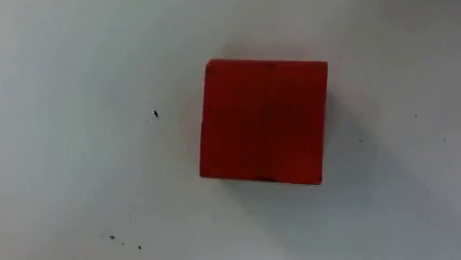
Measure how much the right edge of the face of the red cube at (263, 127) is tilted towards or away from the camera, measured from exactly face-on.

3 deg towards the camera

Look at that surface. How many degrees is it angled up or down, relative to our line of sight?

5 deg up

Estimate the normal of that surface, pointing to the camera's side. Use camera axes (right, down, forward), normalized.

x=-0.10, y=-0.09, z=-0.99

